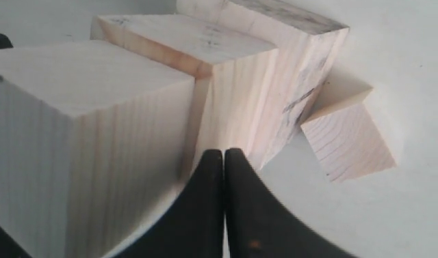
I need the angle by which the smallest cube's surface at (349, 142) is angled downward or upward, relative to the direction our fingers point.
up by 7°

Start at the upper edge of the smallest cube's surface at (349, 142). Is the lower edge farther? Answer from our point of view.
yes

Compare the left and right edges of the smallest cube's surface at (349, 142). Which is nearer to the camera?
right

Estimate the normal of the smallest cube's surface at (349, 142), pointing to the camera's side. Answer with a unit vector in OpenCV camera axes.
(-0.52, 0.30, -0.80)

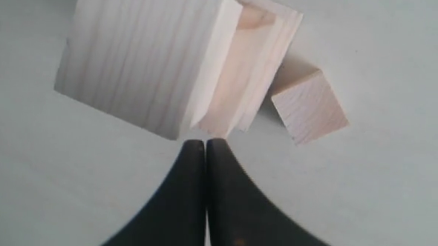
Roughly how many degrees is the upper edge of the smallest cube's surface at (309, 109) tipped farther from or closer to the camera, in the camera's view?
closer by 11°

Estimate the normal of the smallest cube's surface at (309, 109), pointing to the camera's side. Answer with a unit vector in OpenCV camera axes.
(-0.21, 0.22, -0.95)

